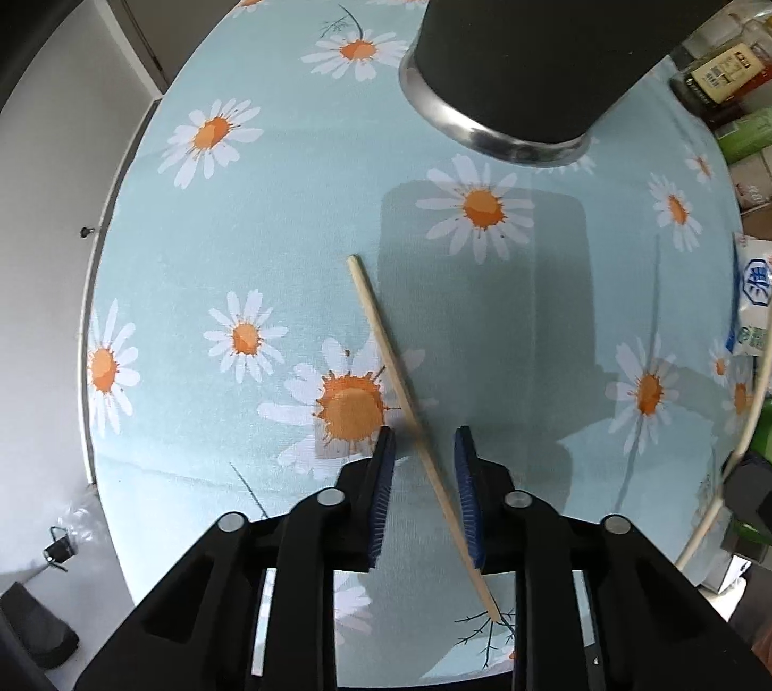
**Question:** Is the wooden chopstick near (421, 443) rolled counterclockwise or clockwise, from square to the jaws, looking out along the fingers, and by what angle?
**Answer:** counterclockwise by 21 degrees

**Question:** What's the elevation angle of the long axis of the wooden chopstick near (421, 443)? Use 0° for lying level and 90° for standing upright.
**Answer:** 0 degrees

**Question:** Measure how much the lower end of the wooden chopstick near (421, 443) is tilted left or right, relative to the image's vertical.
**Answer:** right by 21 degrees

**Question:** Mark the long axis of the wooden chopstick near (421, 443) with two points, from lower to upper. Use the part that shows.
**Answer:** (496, 624) and (353, 254)

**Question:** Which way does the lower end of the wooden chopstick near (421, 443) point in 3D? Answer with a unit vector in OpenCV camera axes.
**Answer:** [0.34, 0.94, -0.03]

